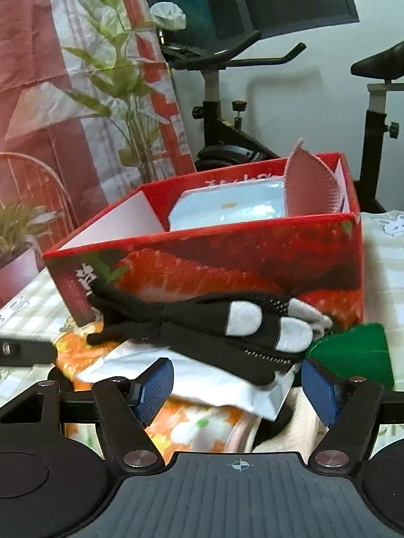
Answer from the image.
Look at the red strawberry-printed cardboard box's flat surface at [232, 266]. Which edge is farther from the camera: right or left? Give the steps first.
Normal (right, down, forward): [-0.34, 0.51, -0.79]
Result: Left

